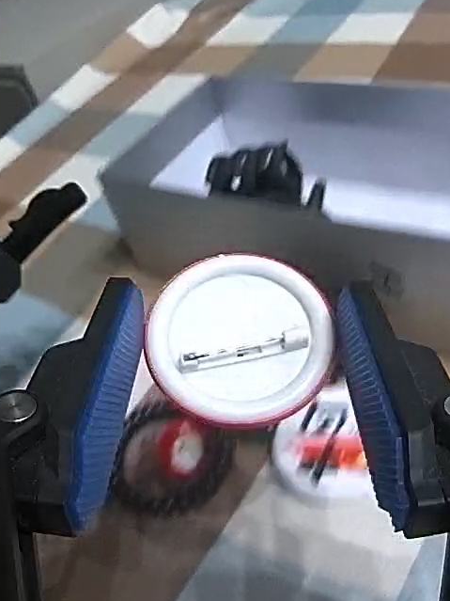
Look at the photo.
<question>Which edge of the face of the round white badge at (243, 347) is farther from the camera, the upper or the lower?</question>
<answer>The upper edge.</answer>
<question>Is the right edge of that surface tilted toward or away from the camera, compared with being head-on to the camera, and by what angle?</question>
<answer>Toward the camera by 1°.</answer>
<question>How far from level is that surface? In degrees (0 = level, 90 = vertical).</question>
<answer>20°.</answer>
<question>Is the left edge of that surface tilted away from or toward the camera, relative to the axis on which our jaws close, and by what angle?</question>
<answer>Away from the camera by 1°.</answer>
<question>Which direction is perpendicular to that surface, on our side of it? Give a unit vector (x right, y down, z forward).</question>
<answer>[-0.04, -0.46, -0.89]</answer>
